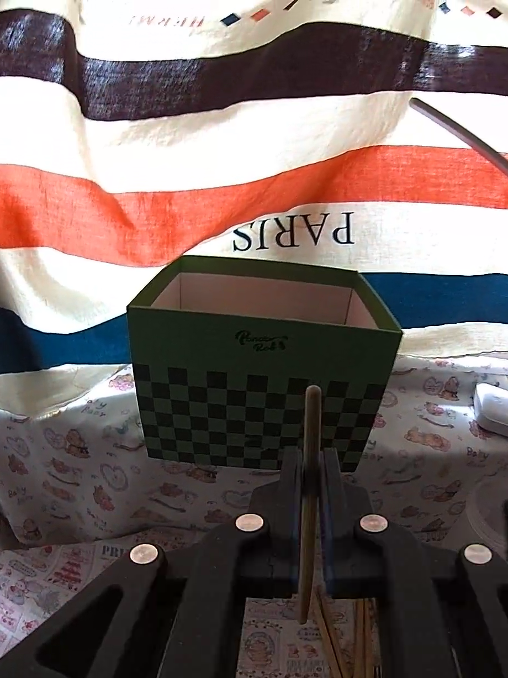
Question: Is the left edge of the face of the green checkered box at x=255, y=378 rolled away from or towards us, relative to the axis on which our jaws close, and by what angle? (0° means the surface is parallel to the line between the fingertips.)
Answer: Towards by 4°.

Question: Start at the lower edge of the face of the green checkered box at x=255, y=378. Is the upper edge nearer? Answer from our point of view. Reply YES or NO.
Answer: YES

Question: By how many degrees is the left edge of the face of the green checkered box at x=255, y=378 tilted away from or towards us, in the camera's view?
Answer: Away by 3°.

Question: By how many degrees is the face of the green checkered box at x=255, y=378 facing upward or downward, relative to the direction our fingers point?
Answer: Down by 17°.

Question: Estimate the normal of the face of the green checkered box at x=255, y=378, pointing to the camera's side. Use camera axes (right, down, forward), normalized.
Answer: x=-0.06, y=0.46, z=-0.88

